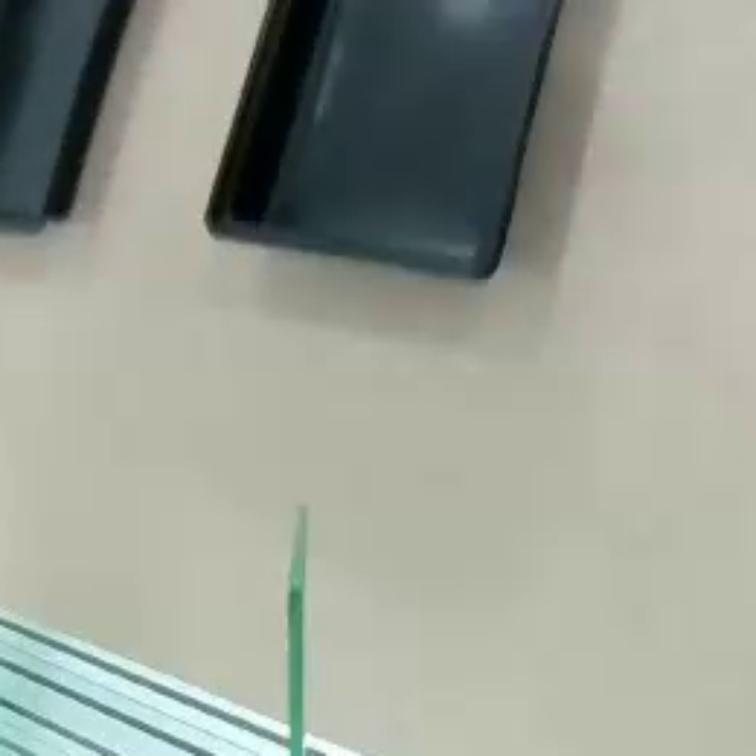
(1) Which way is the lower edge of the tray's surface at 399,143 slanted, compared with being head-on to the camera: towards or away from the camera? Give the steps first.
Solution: Normal (right, down, forward): x=-0.45, y=-0.17, z=-0.88
Result: towards
